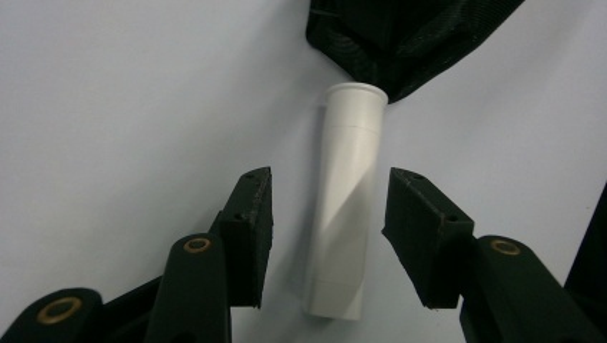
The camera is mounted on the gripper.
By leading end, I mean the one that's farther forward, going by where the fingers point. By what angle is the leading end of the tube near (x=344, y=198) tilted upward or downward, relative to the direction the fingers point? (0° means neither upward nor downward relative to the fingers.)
62° upward.
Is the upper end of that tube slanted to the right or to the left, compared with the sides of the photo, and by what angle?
6° to the right.
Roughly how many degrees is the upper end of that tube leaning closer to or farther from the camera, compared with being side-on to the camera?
7° farther from the camera.
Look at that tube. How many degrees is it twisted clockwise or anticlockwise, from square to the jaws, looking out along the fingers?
8° clockwise.
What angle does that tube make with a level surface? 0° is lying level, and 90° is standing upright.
3°.
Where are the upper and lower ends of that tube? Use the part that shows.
(x=355, y=83) and (x=332, y=318)
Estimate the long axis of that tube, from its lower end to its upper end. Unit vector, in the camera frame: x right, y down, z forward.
(0.12, -0.98, 0.17)
